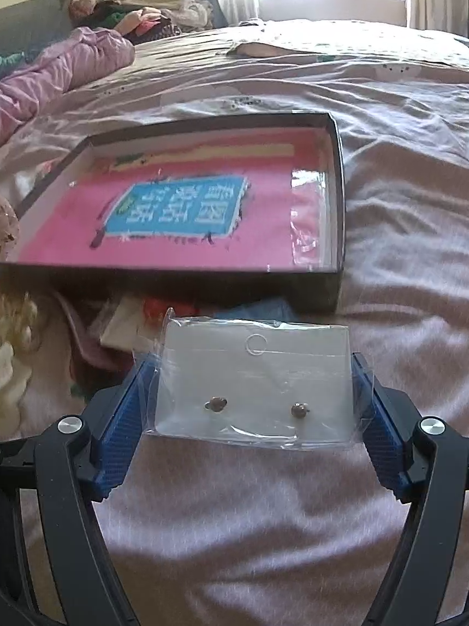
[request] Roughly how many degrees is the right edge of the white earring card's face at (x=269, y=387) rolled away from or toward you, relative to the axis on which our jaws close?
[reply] 3 deg toward.
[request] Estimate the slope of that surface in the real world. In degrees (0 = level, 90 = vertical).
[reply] 14 deg.
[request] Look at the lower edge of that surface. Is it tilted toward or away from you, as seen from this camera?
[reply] Toward.
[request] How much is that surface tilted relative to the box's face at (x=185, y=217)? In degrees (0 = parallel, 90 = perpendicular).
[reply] 13 deg.
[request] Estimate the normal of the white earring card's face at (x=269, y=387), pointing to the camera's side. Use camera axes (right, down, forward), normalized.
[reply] x=-0.10, y=-0.38, z=-0.92
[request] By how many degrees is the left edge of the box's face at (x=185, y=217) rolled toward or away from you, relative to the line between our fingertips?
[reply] 7 deg away.
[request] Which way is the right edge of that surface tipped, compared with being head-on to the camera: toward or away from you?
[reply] Toward.
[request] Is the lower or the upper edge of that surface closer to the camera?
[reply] Lower.
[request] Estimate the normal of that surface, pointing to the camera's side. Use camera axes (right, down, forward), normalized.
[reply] x=-0.15, y=-0.57, z=-0.81
